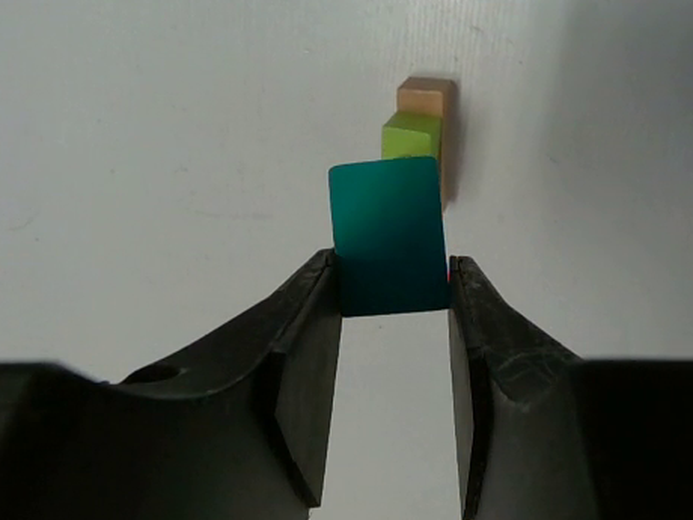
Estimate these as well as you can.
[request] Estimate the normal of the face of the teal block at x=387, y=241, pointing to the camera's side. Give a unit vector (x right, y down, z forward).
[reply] (-0.13, 0.10, -0.99)
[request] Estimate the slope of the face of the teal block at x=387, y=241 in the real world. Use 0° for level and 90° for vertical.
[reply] 30 degrees
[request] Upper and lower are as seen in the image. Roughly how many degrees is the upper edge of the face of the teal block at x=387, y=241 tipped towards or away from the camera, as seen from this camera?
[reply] 4 degrees towards
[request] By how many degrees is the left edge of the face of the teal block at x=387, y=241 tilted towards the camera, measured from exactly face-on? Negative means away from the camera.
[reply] -4
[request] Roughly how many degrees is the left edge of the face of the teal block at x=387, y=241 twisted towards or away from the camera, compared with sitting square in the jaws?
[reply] 0 degrees
